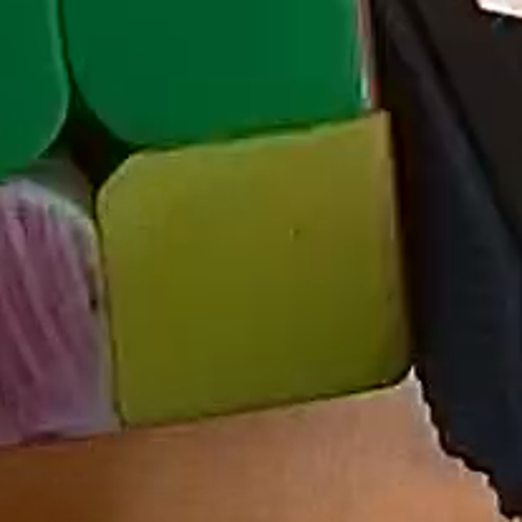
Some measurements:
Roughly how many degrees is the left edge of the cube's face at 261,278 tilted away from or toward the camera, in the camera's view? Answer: 8° toward the camera
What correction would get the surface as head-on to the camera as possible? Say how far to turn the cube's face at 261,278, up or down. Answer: Turn it 15° up
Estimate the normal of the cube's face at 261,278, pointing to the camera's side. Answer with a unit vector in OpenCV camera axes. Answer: (0.14, 0.25, -0.96)
